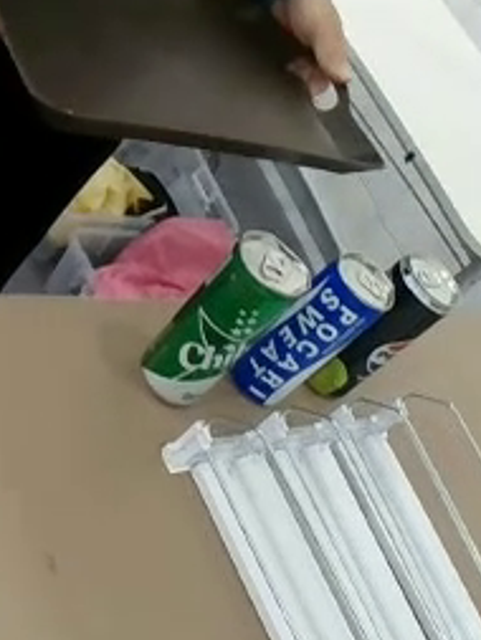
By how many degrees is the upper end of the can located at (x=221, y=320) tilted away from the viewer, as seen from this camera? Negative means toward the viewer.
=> -35
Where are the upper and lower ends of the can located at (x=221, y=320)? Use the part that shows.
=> (x=290, y=250) and (x=153, y=391)
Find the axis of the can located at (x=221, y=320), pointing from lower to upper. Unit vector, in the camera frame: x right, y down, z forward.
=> (0.58, -0.59, -0.56)
